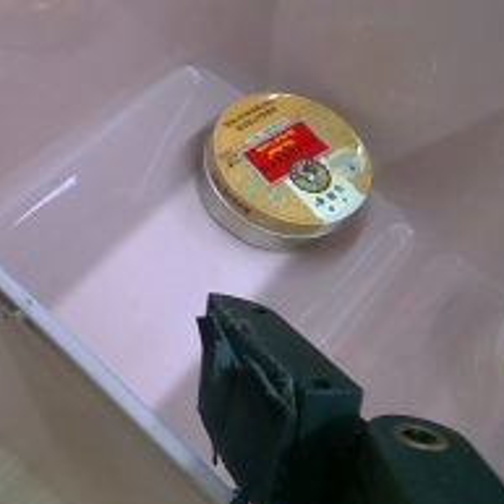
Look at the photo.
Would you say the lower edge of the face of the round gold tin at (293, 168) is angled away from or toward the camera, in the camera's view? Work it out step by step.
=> Normal (right, down, forward): (0.35, -0.45, -0.82)
Result: Toward
